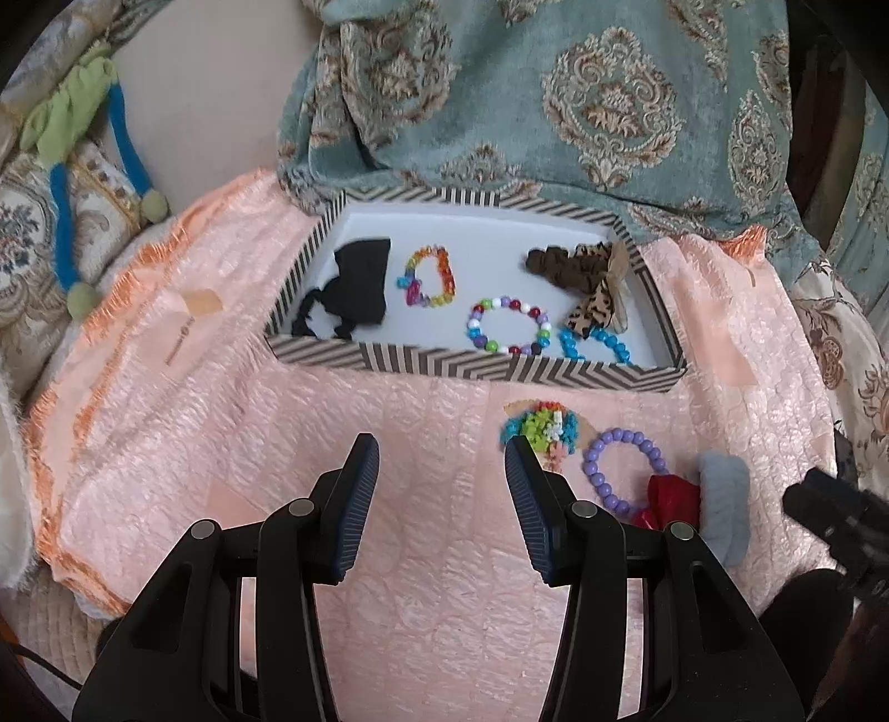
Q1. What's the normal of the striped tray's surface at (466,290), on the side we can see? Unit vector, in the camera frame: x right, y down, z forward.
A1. x=0.03, y=-0.57, z=-0.82

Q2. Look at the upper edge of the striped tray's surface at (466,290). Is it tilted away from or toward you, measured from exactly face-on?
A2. away from me

